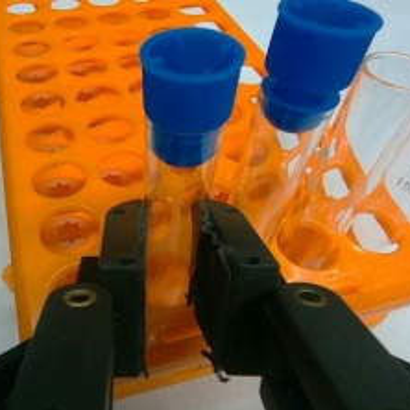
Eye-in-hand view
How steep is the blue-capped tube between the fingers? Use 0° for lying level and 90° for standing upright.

88°

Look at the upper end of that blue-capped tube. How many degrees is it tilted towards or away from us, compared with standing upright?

2° away

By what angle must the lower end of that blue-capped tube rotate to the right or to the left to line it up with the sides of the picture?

turn it 7° right

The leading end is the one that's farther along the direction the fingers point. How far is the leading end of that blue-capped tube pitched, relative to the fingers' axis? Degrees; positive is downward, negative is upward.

58

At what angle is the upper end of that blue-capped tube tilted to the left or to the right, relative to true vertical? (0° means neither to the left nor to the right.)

1° left

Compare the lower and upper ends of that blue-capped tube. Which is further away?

lower

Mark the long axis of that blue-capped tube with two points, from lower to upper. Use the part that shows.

(163, 308) and (195, 29)

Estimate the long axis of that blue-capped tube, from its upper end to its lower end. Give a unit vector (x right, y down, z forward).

[-0.13, 0.68, 0.72]

